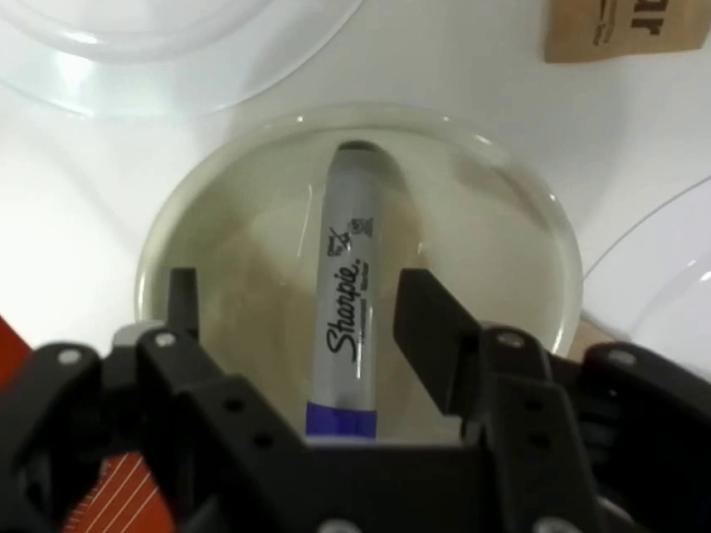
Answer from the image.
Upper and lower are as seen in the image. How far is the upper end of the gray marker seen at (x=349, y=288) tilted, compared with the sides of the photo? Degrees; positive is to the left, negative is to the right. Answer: -3
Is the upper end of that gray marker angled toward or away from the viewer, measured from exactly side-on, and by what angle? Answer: away by 7 degrees
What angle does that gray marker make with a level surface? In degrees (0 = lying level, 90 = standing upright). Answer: 36 degrees
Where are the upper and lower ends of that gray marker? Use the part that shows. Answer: (x=357, y=142) and (x=340, y=439)
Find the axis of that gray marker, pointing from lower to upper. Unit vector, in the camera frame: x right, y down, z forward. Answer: [0.06, -0.99, 0.16]
